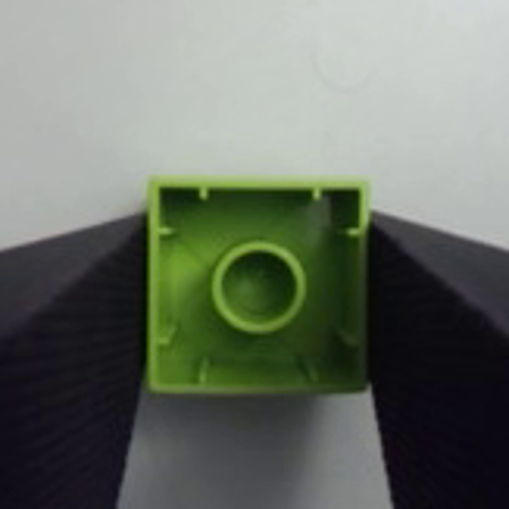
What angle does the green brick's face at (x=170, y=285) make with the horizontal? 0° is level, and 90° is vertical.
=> 2 degrees.
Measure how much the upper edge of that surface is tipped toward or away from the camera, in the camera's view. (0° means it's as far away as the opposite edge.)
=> Toward the camera by 9 degrees.
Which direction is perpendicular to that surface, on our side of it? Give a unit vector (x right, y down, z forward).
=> (0.03, 0.10, -0.99)
